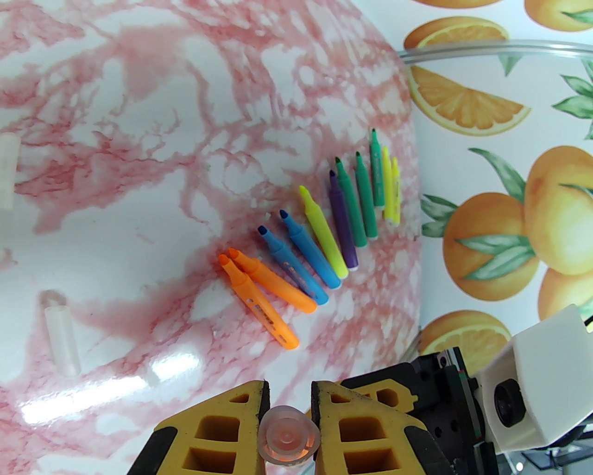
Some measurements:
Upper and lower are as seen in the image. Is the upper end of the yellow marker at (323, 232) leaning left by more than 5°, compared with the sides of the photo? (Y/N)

Y

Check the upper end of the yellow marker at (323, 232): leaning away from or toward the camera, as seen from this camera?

toward

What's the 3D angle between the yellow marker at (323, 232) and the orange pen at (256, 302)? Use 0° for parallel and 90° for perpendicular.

4°

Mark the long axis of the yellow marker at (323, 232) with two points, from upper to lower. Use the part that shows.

(301, 185) and (344, 278)

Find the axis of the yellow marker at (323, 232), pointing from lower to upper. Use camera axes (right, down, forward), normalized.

(-0.41, -0.77, -0.49)

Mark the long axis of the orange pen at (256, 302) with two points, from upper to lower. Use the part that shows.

(219, 255) and (295, 348)

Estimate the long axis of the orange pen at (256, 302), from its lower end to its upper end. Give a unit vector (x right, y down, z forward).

(-0.42, -0.73, -0.55)

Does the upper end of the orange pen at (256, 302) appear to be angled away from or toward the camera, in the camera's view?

toward

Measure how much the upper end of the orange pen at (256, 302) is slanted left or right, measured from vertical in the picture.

left by 39°

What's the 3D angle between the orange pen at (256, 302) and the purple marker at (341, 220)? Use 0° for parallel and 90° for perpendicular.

21°

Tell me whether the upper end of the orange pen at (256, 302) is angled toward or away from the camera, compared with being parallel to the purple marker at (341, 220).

toward

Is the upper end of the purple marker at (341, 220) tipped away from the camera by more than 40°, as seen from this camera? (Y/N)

N

